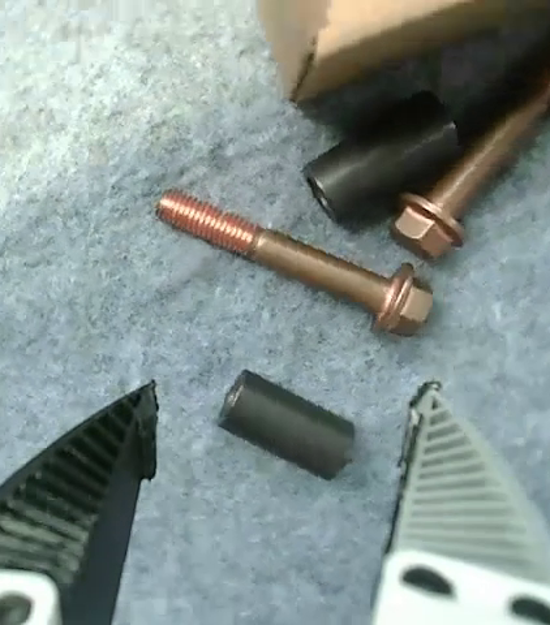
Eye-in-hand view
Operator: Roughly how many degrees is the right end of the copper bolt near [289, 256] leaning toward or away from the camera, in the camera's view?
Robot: 2 deg away
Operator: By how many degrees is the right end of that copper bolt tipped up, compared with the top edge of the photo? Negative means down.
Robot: -23
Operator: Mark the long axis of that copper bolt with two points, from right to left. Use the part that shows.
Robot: [427, 315] and [158, 201]
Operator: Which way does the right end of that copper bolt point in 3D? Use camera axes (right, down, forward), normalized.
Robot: [0.92, 0.40, 0.05]
